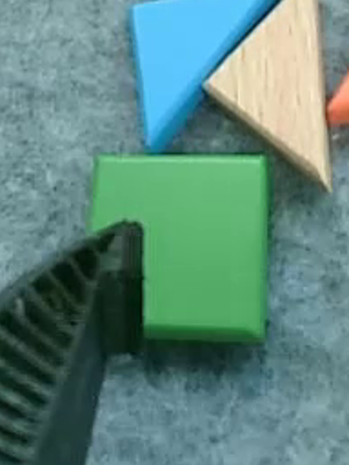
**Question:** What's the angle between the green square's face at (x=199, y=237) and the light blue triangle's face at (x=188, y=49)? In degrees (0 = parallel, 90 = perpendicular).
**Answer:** 2°

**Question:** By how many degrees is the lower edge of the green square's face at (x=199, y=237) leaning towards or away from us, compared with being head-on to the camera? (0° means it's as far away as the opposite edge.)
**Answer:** 14° towards

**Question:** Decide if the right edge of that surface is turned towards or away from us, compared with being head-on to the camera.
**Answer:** towards

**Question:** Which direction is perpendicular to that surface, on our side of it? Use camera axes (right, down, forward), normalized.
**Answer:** x=-0.20, y=-0.25, z=-0.95

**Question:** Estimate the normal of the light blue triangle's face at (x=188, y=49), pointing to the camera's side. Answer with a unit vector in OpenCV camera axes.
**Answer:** x=-0.19, y=-0.23, z=-0.96

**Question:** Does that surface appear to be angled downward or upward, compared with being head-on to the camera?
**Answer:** up

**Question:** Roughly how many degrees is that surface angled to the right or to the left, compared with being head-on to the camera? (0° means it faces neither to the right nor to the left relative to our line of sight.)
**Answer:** 11° left

